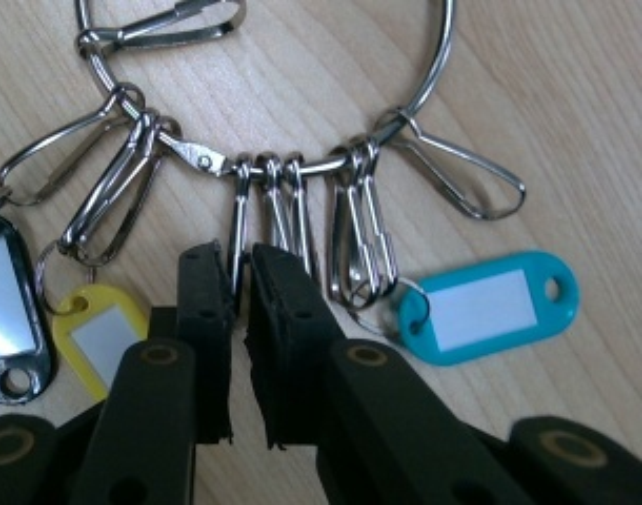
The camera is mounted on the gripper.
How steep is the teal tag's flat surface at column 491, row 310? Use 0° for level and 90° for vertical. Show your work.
Normal (right, down, forward): [0.37, -0.03, -0.93]
Up: [0.31, 0.07, -0.95]
Result: 7°
